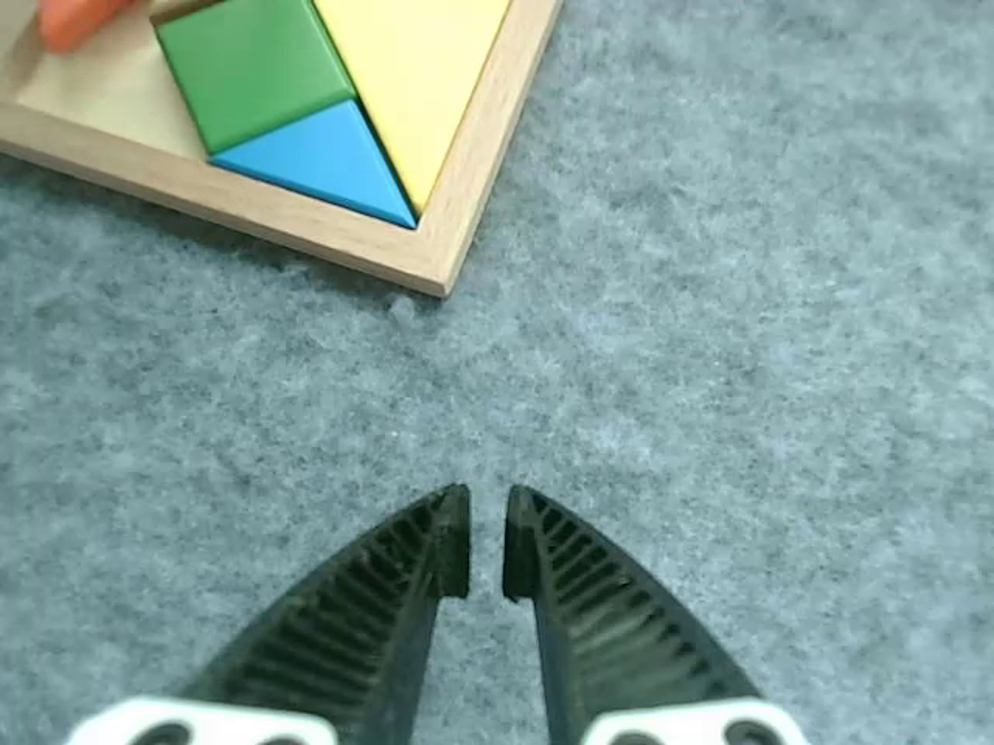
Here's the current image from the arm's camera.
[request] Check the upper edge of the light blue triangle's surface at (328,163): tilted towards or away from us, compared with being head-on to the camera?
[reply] Away
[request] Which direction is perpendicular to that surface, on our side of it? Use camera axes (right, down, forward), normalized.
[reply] (0.00, -0.23, -0.97)
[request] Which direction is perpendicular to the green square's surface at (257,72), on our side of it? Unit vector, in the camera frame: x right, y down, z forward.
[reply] (0.00, -0.22, -0.98)
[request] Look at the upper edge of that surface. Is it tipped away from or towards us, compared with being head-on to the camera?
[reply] Away
